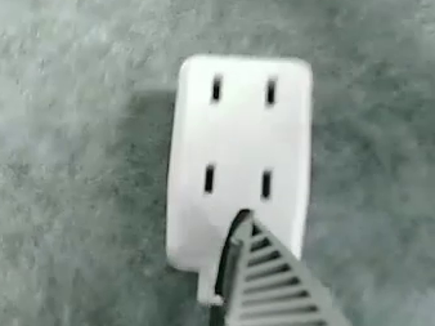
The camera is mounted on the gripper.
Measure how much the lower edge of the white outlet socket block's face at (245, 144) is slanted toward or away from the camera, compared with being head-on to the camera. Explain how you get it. Normal (right, down, forward): [0.09, -0.29, -0.95]
Result: toward the camera by 19°
